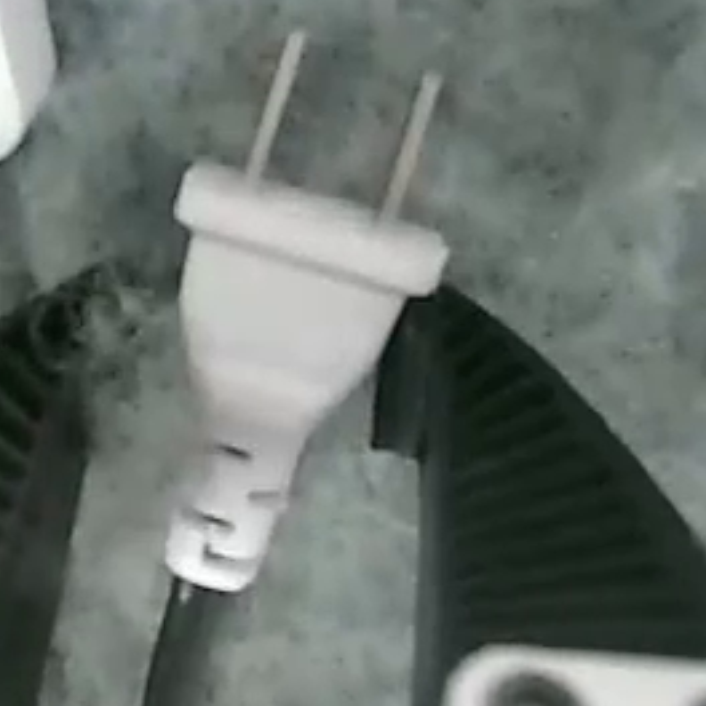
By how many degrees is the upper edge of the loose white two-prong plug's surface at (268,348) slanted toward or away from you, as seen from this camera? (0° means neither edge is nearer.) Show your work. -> Normal (right, down, forward): x=0.03, y=0.31, z=-0.95
Result: 18 deg toward
